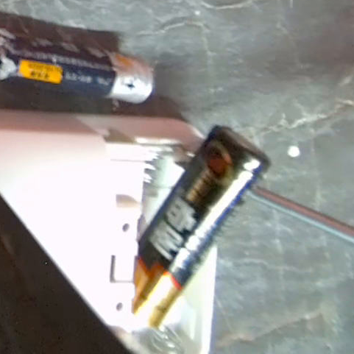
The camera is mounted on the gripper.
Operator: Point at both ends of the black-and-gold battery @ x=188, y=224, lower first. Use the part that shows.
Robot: x=136, y=315 and x=238, y=134
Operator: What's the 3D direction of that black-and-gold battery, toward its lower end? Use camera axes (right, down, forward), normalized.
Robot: [-0.52, 0.85, 0.12]
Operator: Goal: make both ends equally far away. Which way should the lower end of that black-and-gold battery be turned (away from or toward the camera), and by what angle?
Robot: turn it toward the camera by 10 degrees
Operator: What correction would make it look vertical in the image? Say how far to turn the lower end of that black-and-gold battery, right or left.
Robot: turn it right by 29 degrees
